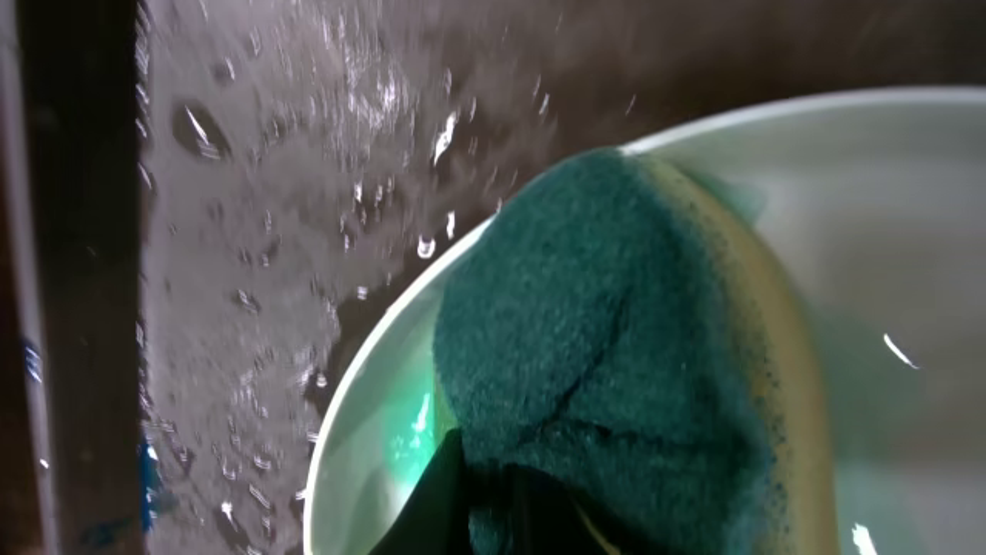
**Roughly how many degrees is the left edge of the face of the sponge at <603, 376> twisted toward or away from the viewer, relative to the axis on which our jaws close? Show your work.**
Normal (right, down, forward): x=-0.07, y=-0.04, z=-1.00
Line between the fingertips: x=1.00, y=0.01, z=0.00
Result: 4° away

